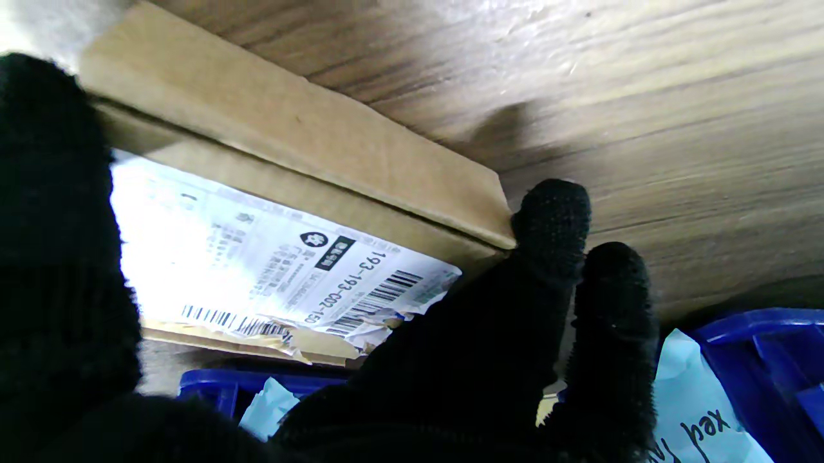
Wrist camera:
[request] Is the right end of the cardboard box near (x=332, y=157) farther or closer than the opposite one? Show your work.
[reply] Ends: right (x=518, y=238); left (x=83, y=51)
Axis, left to right (right, down, forward): [0.85, 0.33, 0.42]
Result: farther
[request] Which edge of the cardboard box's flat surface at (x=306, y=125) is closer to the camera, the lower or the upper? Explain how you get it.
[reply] Normal (right, down, forward): [0.54, -0.55, -0.64]
Result: the lower edge
